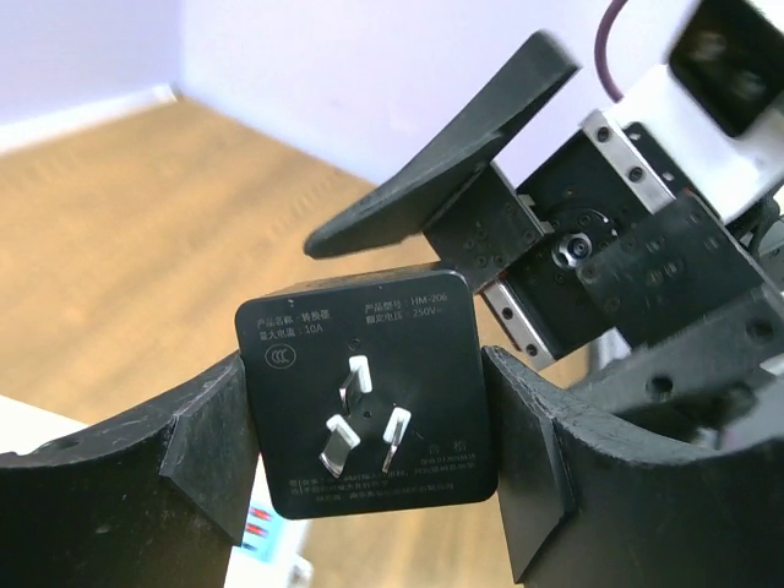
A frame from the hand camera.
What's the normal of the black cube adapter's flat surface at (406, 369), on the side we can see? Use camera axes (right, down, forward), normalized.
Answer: [-0.06, 0.08, -1.00]
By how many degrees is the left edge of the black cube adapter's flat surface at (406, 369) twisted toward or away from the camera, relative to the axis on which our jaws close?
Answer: Away from the camera by 3 degrees.
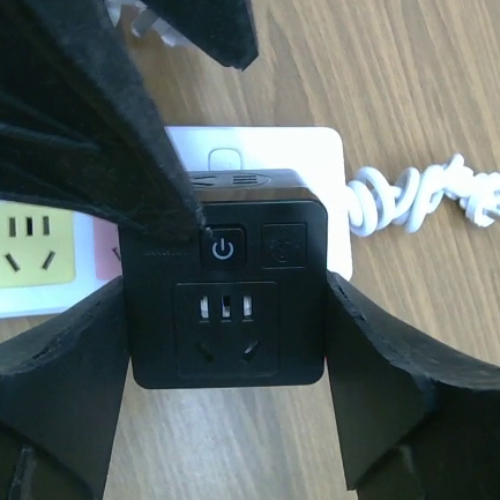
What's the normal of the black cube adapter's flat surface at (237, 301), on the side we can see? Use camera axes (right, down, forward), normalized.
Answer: [0.04, 0.29, -0.96]
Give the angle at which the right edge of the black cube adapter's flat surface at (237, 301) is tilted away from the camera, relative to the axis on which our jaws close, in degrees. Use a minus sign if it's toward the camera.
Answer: 2
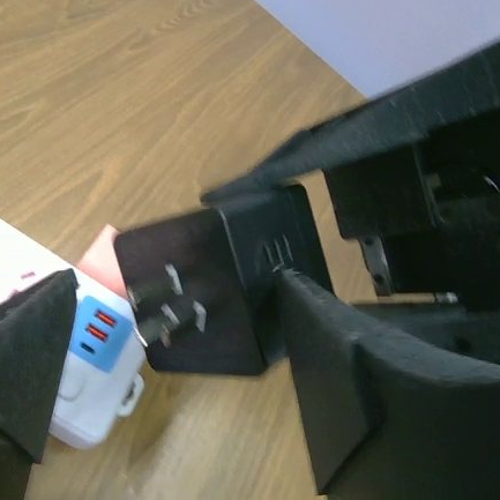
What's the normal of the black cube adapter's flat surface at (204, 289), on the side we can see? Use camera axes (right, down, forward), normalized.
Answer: [-0.54, 0.23, -0.81]
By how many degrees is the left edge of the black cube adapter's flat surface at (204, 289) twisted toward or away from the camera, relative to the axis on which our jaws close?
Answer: Away from the camera by 39 degrees.
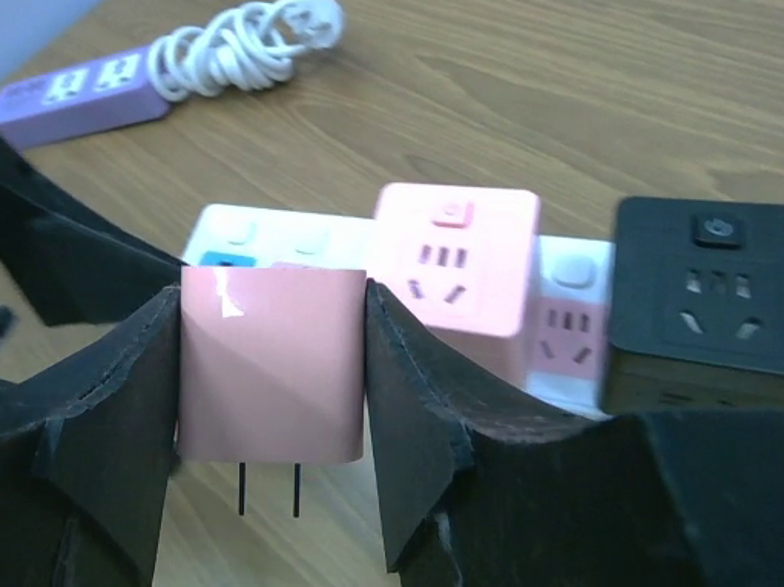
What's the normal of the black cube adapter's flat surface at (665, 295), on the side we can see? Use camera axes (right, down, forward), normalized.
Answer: [-0.21, -0.48, -0.85]
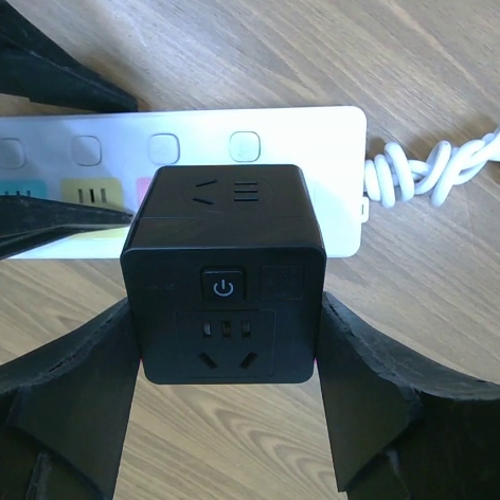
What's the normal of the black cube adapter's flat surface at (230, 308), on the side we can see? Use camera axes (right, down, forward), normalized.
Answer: [0.04, 0.50, -0.87]
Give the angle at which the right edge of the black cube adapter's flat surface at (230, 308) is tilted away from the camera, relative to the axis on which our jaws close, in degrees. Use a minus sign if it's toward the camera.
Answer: 1
